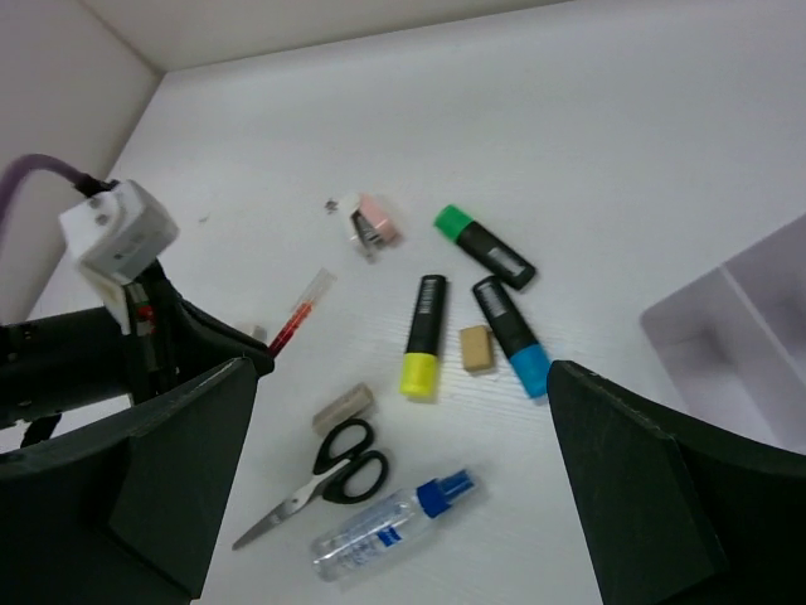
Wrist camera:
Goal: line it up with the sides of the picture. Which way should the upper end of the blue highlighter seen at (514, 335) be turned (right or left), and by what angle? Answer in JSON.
{"turn": "right", "degrees": 29}
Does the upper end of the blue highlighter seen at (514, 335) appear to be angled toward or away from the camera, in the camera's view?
Away.
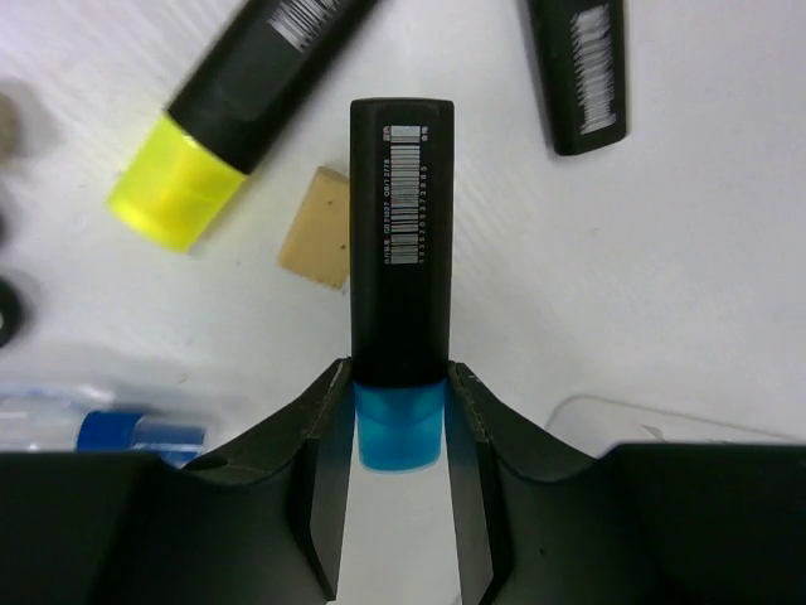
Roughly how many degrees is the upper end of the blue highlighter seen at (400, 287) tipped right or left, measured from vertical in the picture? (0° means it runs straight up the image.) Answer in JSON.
{"direction": "none", "degrees": 0}
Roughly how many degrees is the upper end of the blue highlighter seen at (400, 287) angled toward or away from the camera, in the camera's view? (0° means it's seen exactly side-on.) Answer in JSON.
{"direction": "toward", "degrees": 26}
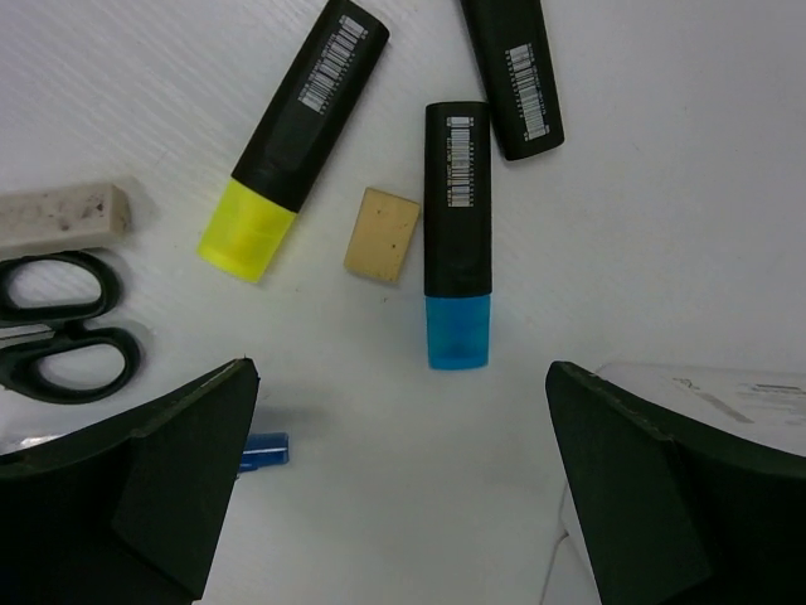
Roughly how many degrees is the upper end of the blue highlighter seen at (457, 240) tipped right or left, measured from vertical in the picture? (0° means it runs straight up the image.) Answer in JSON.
{"direction": "none", "degrees": 0}
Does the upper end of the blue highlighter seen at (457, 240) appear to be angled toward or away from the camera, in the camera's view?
Toward.
